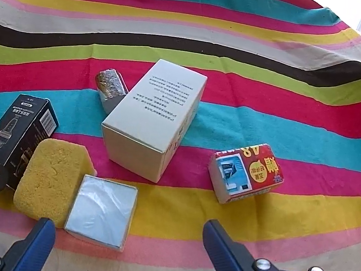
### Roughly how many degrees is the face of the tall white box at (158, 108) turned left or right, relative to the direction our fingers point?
2° left

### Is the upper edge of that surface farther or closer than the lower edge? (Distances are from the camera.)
farther

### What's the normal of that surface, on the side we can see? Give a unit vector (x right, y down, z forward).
x=0.18, y=-0.57, z=-0.80

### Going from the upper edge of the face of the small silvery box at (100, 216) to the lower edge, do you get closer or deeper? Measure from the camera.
closer

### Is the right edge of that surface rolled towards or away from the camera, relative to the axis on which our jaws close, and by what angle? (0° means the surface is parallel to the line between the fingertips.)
0°

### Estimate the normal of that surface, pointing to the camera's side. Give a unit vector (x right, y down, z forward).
x=0.20, y=-0.59, z=-0.78

